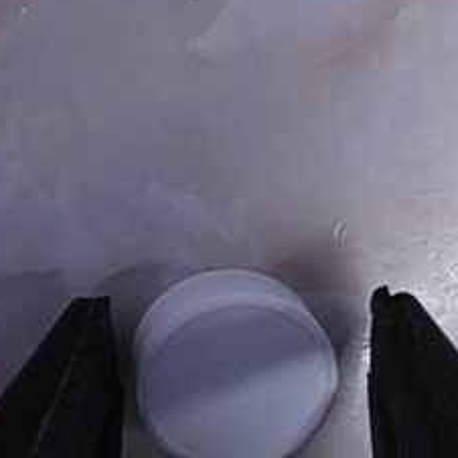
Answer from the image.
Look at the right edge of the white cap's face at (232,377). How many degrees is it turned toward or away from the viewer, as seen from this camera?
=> 8° away from the viewer
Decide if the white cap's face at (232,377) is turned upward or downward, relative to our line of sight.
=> downward
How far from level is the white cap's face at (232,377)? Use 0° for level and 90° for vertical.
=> 1°
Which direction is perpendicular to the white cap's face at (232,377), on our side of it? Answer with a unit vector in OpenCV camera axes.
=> x=0.13, y=0.19, z=-0.97
